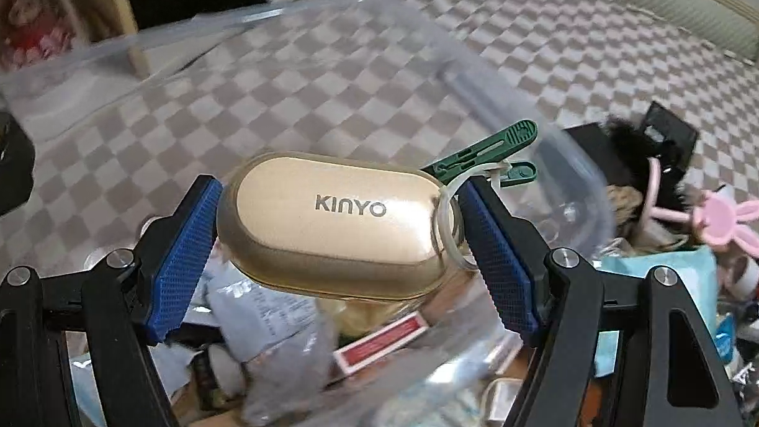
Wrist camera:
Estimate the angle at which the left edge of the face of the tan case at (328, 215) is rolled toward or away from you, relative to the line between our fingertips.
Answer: 4° toward me
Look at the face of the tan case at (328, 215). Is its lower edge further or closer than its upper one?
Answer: closer
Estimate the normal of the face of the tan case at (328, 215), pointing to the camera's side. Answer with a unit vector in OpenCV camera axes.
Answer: [0.16, -0.32, -0.93]
